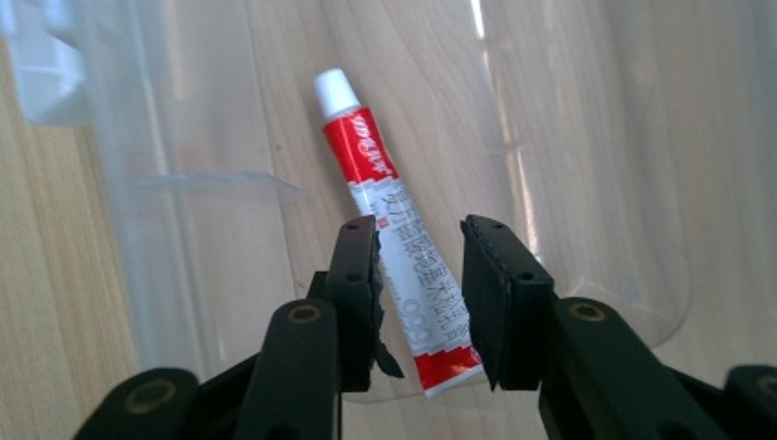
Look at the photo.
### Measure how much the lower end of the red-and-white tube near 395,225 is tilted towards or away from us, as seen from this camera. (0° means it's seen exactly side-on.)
8° away from us.

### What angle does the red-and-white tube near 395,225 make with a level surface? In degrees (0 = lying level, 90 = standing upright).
3°.

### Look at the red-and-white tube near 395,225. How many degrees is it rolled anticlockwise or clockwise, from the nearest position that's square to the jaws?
25° anticlockwise.

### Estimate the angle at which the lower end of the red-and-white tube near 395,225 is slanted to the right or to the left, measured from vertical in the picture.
24° to the right.

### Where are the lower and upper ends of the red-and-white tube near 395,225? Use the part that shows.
464,382 and 326,70

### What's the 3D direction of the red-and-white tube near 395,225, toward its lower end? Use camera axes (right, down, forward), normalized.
(0.40, 0.91, 0.10)

